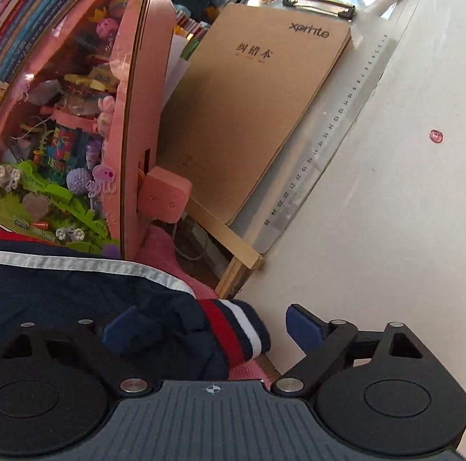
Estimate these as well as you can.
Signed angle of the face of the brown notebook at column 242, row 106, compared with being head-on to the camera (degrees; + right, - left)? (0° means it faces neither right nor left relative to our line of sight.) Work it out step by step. Normal (right, down, forward): [-0.46, -0.06, -0.89]
Result: -29
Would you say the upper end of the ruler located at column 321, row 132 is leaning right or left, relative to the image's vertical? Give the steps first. Ends: upper column 387, row 22; lower column 247, row 243
Result: Right.
